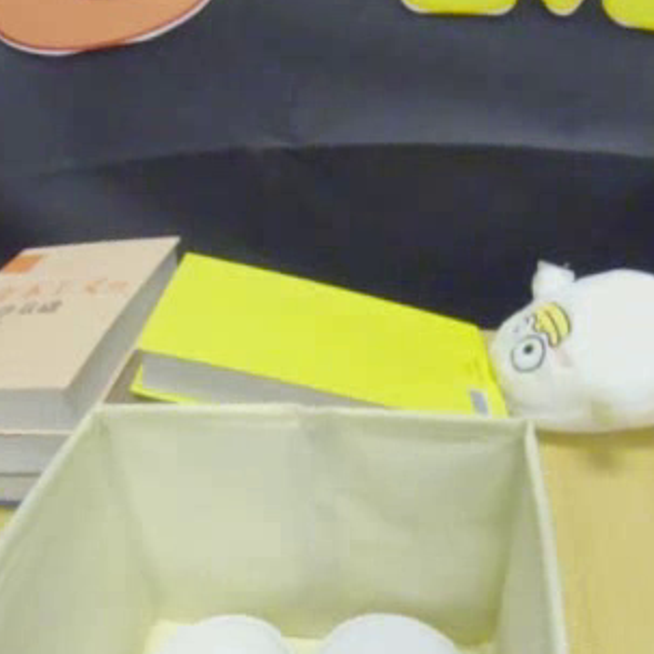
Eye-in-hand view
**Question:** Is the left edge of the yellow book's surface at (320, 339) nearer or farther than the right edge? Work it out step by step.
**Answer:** Normal (right, down, forward): (0.32, -0.83, -0.45)
Result: nearer

